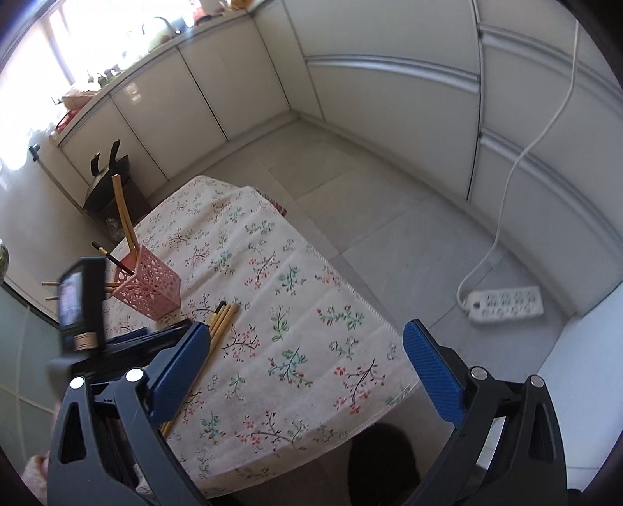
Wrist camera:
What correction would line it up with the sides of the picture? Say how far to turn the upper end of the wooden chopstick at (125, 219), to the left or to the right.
Turn it right by 16°
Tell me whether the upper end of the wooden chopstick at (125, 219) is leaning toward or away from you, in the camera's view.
Toward
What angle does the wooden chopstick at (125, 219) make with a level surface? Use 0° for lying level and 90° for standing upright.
62°
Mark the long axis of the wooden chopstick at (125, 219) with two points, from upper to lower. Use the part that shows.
(114, 174) and (139, 262)
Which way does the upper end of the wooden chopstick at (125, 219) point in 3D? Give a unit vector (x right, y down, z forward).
[0.06, -0.83, -0.55]
